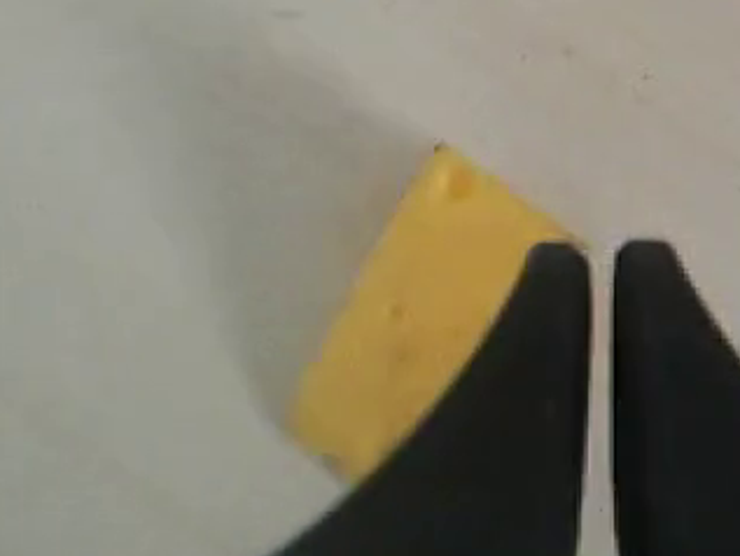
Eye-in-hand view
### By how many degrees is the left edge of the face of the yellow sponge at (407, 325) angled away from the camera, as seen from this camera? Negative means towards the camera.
29

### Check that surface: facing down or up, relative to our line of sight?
Down

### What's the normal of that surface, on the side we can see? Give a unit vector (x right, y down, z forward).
x=-0.50, y=0.17, z=-0.85

